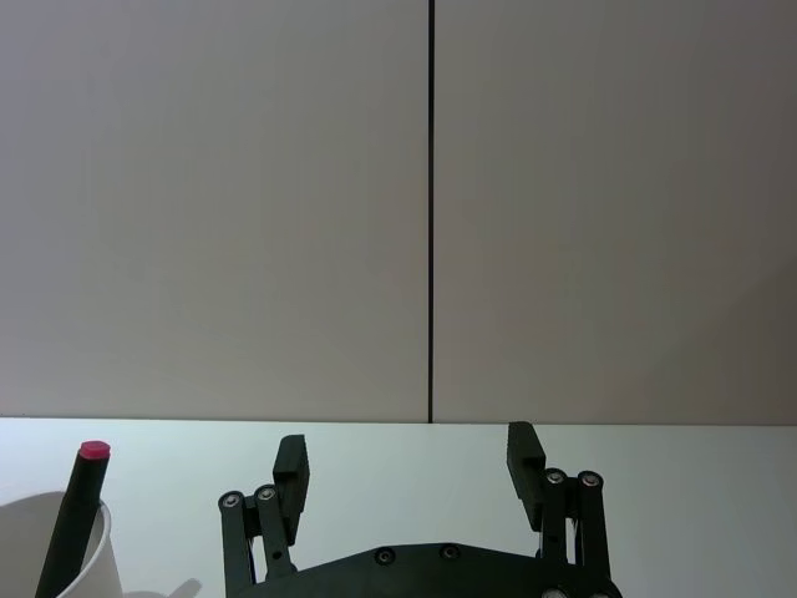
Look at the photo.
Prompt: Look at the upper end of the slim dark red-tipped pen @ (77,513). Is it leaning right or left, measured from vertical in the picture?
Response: Right.

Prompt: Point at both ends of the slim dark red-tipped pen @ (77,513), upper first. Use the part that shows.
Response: (98,440) and (51,597)

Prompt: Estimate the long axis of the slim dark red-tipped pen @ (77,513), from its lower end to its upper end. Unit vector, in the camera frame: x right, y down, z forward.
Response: [0.24, -0.97, 0.09]

